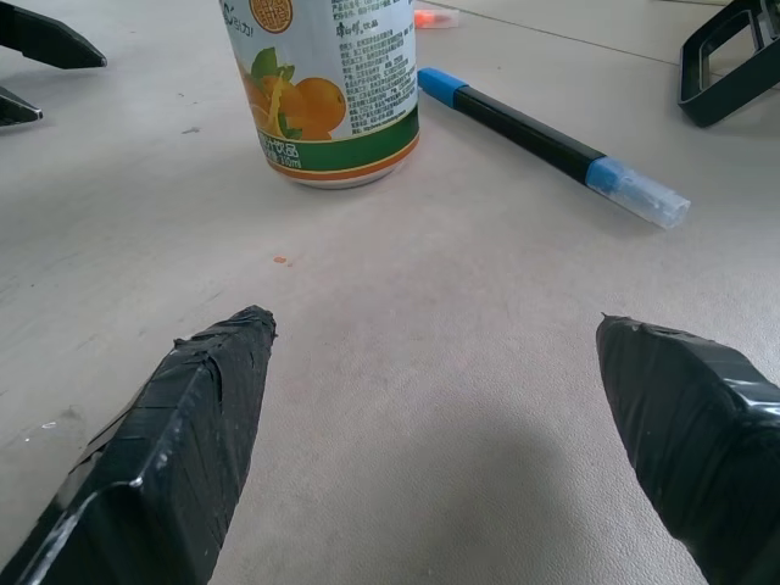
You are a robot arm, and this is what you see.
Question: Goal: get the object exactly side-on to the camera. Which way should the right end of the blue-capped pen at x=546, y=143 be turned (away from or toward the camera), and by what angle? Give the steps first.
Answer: Ends: right x=682, y=219; left x=419, y=72
Axis, left to right (right, down, forward): x=0.52, y=0.59, z=-0.61
Result: Turn it 38° away from the camera.

